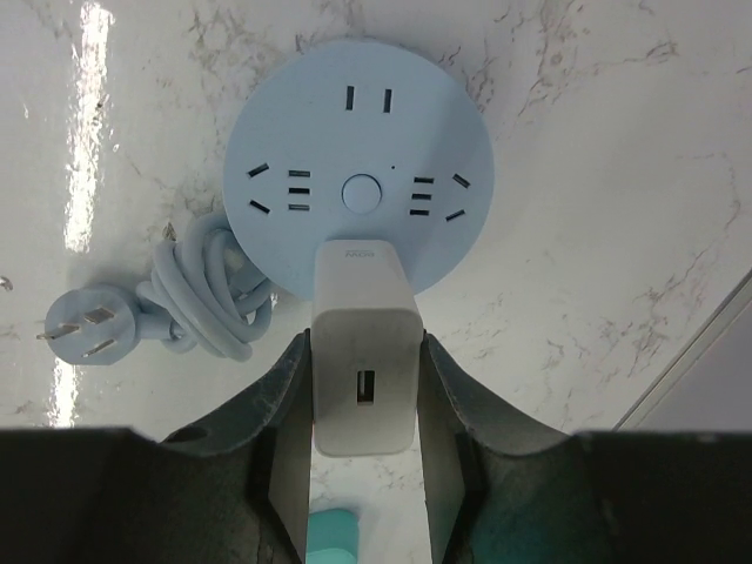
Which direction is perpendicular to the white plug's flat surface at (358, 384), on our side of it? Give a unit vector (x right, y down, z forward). [0.10, 0.27, -0.96]
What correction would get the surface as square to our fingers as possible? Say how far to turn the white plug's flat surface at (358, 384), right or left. Turn it 6° left
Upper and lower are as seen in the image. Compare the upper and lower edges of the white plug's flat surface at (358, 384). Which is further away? Lower
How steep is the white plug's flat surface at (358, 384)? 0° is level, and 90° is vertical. 14°
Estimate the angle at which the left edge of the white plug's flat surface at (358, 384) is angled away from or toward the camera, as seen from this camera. 4° toward
